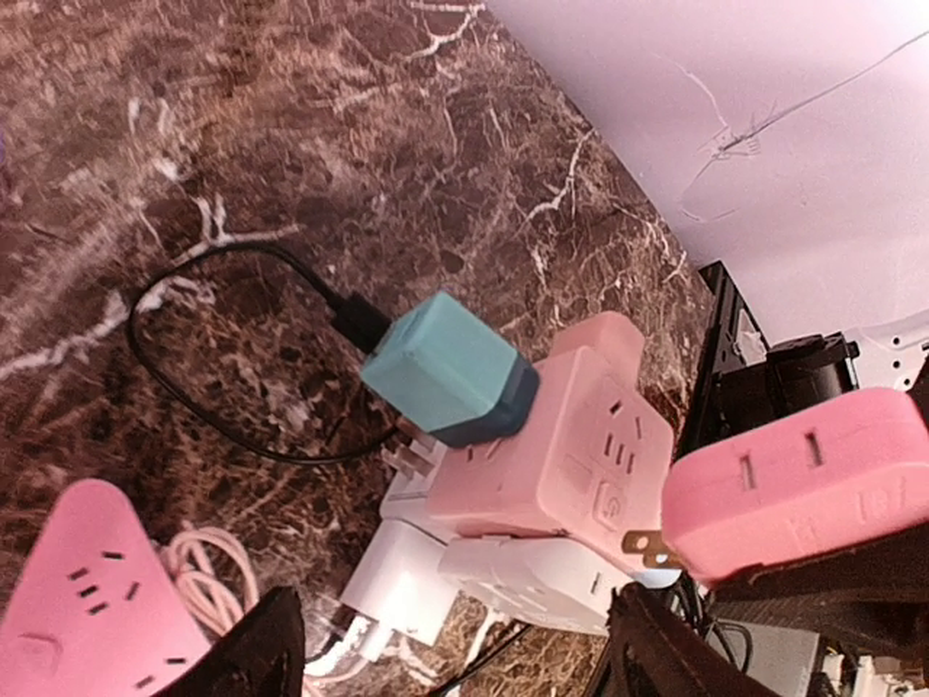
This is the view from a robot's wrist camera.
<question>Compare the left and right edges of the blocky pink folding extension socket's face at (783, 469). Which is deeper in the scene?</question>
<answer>the left edge</answer>
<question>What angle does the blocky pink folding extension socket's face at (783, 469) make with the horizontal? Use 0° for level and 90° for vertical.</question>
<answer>84 degrees</answer>
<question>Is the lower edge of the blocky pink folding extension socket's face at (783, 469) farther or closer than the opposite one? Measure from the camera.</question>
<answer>closer</answer>
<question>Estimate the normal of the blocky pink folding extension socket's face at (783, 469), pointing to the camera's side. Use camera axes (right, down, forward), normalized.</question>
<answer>[-0.68, -0.58, -0.45]</answer>
